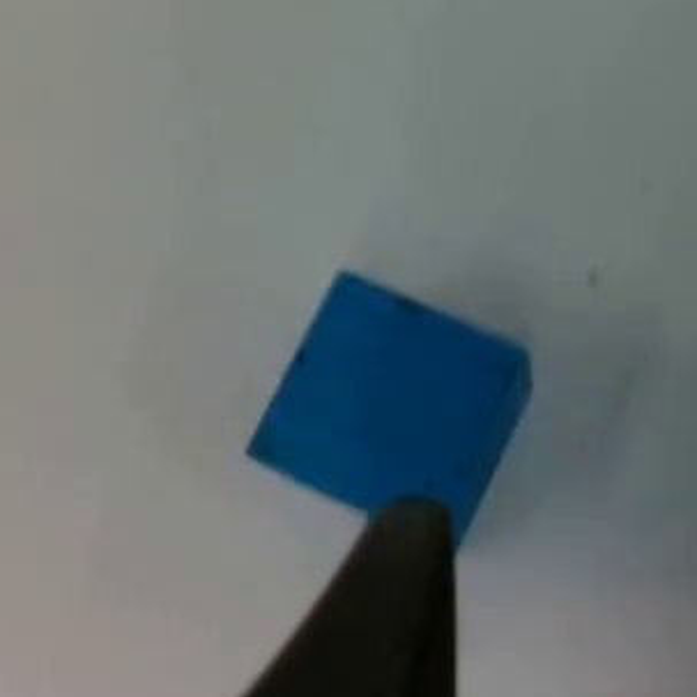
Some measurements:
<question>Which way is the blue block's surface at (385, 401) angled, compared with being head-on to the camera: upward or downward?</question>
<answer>Up.</answer>
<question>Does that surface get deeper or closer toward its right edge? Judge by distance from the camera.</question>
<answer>Closer.</answer>
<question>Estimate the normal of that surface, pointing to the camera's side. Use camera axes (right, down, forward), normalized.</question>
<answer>(-0.17, -0.27, -0.95)</answer>
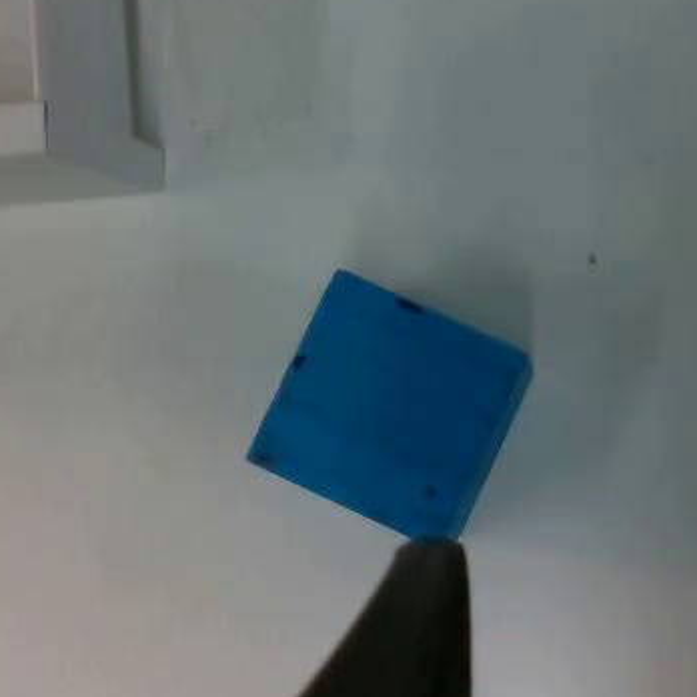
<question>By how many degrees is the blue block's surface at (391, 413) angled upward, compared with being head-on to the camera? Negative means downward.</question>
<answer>6</answer>
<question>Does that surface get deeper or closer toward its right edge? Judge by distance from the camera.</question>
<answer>Closer.</answer>
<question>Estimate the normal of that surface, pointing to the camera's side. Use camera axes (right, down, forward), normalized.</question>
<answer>(-0.18, -0.16, -0.97)</answer>
